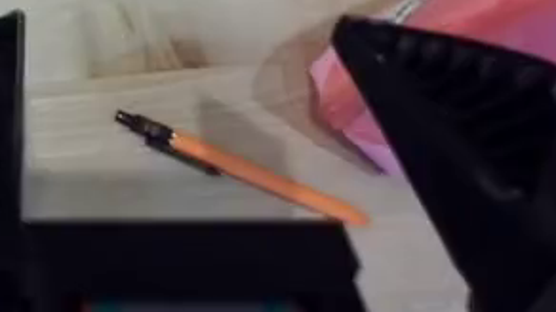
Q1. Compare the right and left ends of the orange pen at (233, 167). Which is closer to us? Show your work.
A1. Ends: right (368, 221); left (114, 119)
Axis, left to right (right, down, forward): x=0.89, y=0.33, z=0.30
Result: The left end

